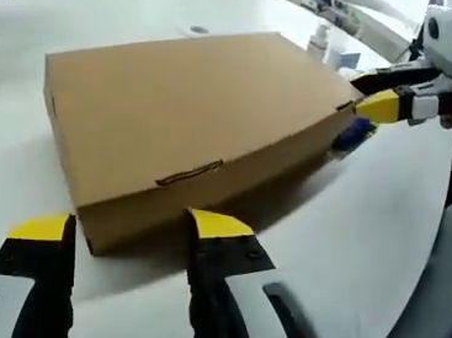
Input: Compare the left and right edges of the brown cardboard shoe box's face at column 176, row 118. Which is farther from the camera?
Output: The right edge.
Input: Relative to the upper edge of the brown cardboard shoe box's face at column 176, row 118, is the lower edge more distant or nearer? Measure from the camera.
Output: Nearer.
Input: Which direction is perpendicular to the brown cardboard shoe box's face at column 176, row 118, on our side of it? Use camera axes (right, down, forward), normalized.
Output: (0.31, -0.59, -0.75)
